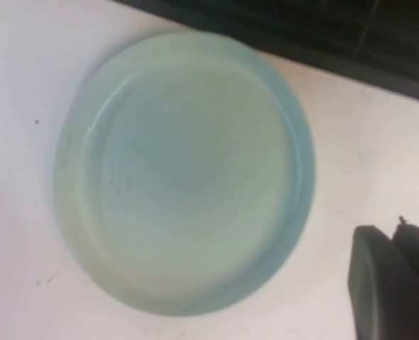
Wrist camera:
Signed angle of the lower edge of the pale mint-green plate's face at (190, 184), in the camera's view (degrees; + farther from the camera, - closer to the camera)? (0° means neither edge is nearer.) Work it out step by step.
Normal (right, down, forward): [-0.35, -0.08, -0.93]
Result: -3
